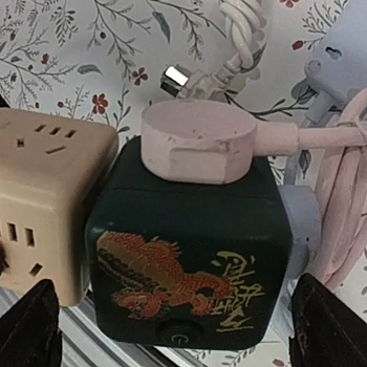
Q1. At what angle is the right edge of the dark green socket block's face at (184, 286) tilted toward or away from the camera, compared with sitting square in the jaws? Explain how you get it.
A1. Normal (right, down, forward): [-0.04, 0.47, -0.88]
Line between the fingertips: [1.00, -0.02, 0.03]
Result: 4° toward

